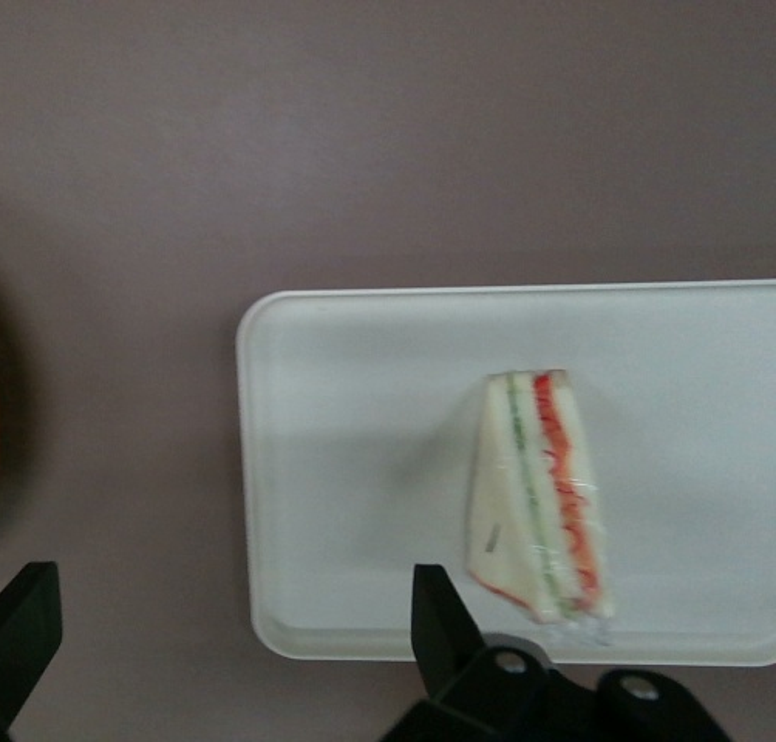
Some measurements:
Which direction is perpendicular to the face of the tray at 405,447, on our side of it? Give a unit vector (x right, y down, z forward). [0.09, 0.24, -0.97]
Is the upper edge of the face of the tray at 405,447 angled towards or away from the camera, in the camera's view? towards
